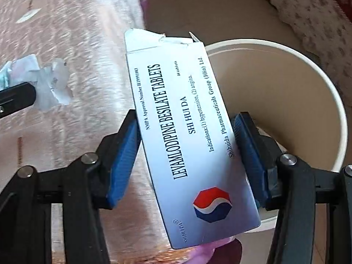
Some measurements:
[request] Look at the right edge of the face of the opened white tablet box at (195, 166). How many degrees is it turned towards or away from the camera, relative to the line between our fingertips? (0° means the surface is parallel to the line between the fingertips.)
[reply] Away by 3°.
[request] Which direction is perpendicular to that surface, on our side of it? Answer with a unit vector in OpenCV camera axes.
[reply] [0.02, -0.21, -0.98]
